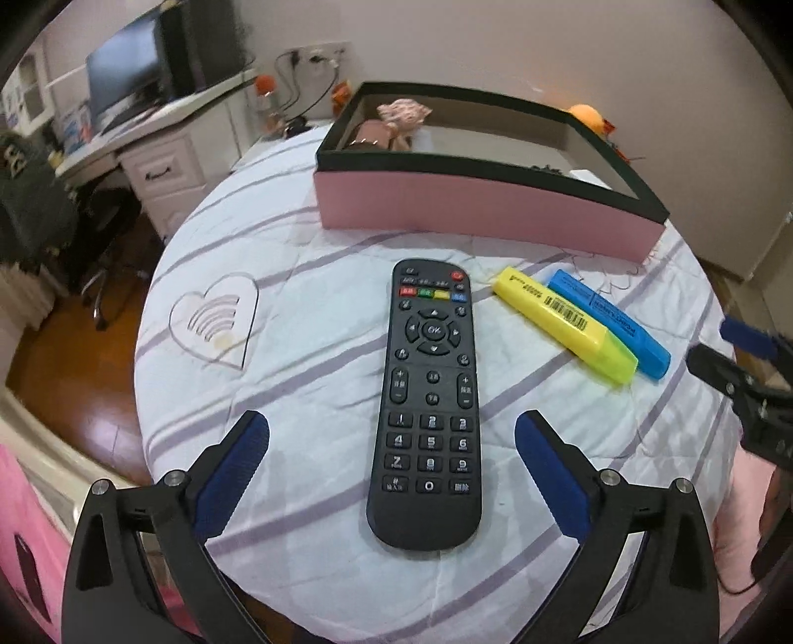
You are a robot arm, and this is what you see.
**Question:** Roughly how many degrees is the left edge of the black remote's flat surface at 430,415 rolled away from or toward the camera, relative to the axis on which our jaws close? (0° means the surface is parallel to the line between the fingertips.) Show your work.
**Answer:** Normal (right, down, forward): [0.04, -0.58, -0.81]
Line between the fingertips: [1.00, 0.01, 0.04]
Result: toward by 1°

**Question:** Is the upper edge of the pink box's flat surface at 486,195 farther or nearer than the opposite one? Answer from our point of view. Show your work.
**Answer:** Normal (right, down, forward): [-0.04, 0.79, -0.61]
Result: nearer

